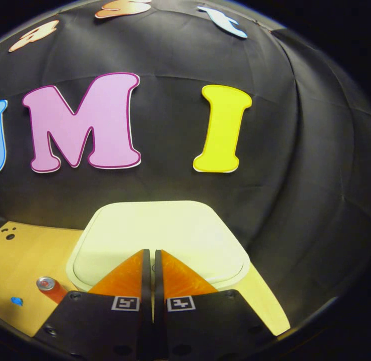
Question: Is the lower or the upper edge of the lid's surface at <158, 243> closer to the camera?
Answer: the lower edge

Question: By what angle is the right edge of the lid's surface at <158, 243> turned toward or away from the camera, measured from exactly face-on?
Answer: 0°

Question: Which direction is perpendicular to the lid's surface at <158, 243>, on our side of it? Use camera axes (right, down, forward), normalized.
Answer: x=0.05, y=-0.96, z=-0.29

